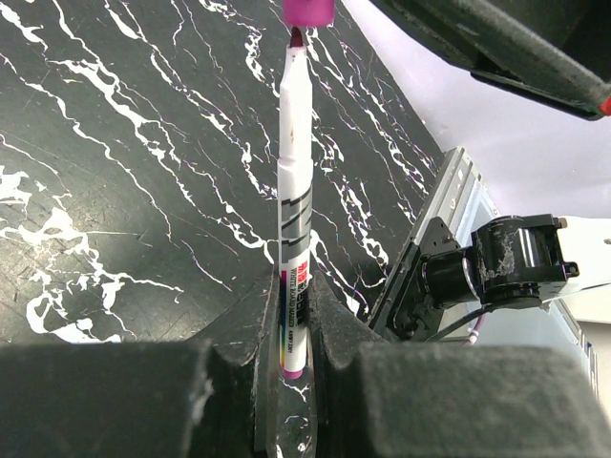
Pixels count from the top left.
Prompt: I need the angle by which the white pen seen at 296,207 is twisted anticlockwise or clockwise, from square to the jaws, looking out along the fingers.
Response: 1° clockwise

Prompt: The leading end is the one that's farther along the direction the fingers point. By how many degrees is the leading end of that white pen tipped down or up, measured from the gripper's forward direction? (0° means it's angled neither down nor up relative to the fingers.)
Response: 73° up

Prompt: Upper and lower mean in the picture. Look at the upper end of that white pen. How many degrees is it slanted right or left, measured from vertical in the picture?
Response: 1° right

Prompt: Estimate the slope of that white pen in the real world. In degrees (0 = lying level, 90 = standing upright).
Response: 40°

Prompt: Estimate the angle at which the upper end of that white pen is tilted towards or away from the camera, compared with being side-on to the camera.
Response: 37° towards the camera

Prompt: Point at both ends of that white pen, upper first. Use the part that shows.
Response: 299,27 and 293,378

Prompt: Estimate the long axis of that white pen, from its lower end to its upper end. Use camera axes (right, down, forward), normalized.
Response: [0.03, -0.84, -0.54]

